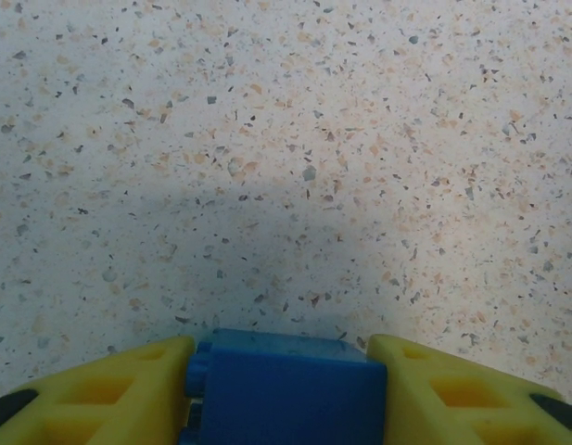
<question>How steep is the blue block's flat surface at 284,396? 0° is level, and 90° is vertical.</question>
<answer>6 degrees.</answer>
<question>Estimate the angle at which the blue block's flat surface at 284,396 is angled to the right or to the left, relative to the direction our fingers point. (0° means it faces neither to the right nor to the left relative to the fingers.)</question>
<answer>5 degrees right.</answer>
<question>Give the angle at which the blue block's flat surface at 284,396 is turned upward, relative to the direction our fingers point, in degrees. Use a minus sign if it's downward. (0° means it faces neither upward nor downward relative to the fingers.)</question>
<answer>30</answer>
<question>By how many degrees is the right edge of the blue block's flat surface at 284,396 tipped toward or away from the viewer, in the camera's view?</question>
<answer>5 degrees away.</answer>
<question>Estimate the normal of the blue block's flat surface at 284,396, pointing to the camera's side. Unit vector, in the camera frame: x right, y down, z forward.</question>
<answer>x=0.09, y=-0.05, z=-0.99</answer>
